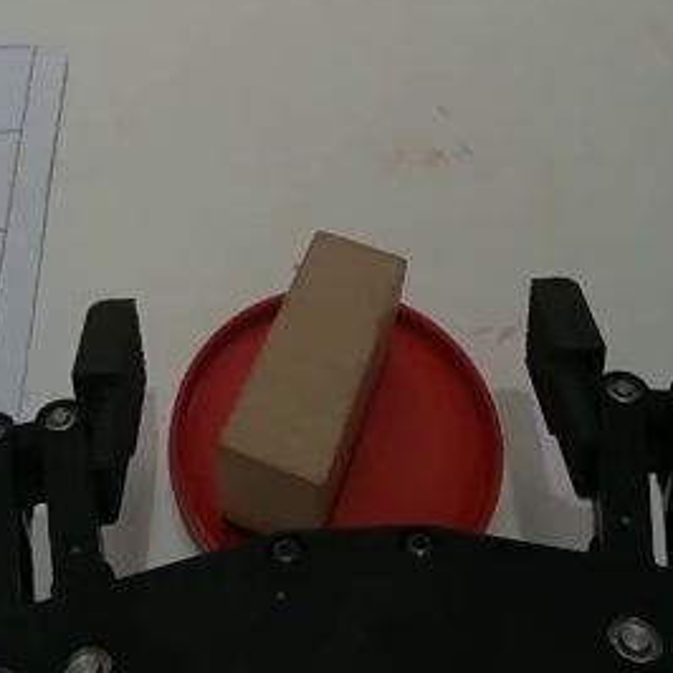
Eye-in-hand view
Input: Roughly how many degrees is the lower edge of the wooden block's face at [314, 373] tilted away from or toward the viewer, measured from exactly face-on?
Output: 29° toward
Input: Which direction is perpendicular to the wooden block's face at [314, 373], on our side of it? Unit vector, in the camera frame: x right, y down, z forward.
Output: x=0.12, y=-0.51, z=-0.85
